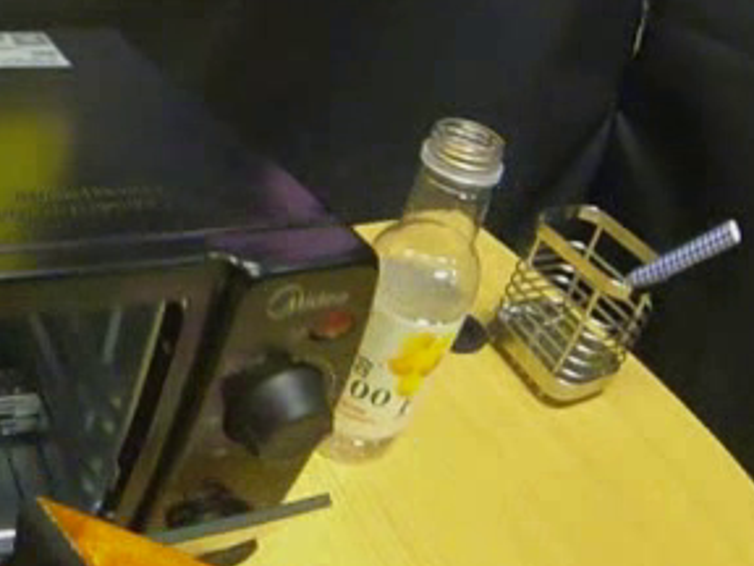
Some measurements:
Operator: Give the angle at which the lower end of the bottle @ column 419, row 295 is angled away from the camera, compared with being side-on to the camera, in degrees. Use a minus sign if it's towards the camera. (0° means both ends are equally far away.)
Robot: 22
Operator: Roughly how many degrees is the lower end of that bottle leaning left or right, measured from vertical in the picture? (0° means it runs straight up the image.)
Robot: Left by 19 degrees.
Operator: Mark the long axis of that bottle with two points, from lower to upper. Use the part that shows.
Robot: column 348, row 463 and column 467, row 120
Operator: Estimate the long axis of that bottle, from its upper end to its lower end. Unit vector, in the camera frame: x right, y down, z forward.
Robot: (-0.26, 0.90, 0.36)
